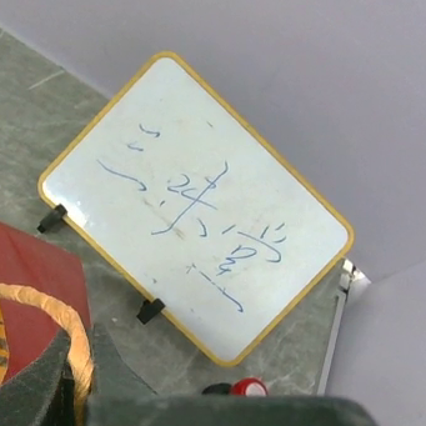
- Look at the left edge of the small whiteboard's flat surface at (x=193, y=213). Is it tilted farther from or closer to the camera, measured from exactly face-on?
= Closer.
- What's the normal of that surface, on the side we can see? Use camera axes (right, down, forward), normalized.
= x=0.22, y=-0.05, z=-0.97
